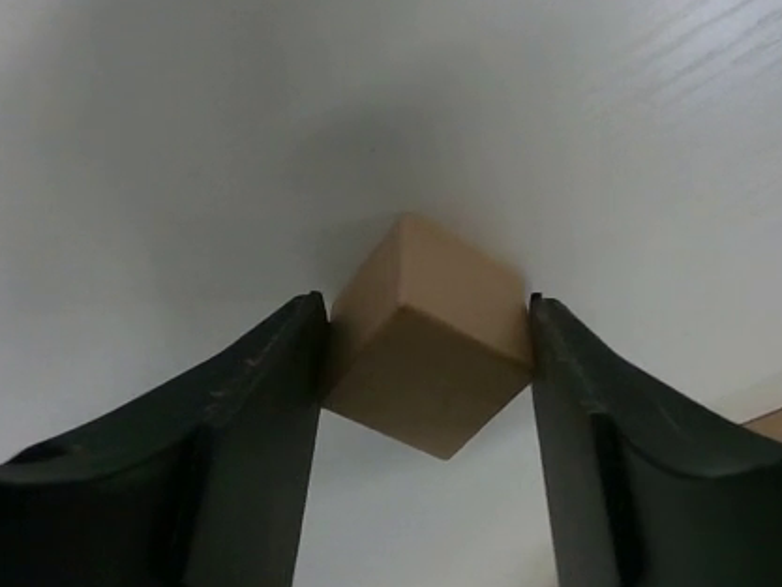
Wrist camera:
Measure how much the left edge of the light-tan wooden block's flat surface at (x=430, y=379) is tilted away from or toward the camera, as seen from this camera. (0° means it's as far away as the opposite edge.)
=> away by 1 degree
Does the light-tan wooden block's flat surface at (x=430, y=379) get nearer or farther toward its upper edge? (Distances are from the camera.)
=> nearer
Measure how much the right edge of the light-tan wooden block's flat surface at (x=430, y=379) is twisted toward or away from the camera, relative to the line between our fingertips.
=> 0 degrees
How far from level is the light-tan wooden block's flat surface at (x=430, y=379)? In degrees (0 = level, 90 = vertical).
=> 3 degrees
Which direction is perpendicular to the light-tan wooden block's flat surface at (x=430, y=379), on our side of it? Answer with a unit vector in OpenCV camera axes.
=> x=-0.06, y=0.64, z=-0.76
